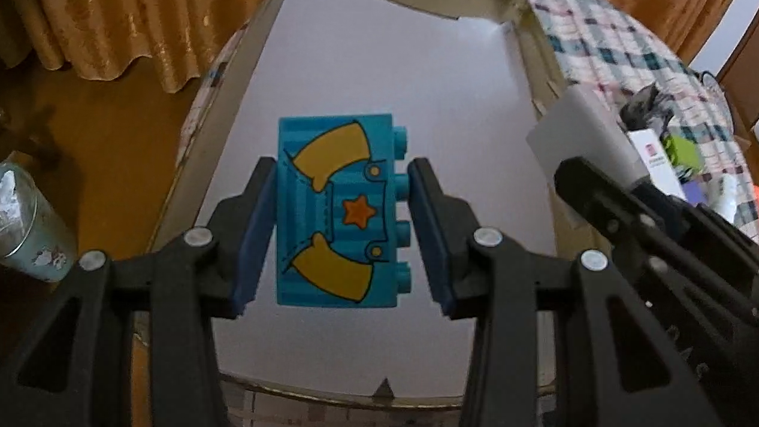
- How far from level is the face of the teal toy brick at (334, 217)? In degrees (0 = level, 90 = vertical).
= 24°
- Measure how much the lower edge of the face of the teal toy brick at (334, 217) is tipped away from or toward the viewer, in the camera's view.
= toward the viewer by 5°
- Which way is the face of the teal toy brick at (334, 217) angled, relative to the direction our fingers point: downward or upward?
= upward
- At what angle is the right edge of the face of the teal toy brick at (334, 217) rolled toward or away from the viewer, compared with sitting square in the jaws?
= toward the viewer by 7°
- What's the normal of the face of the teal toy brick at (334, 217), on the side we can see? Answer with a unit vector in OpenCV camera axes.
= x=-0.02, y=-0.09, z=-1.00
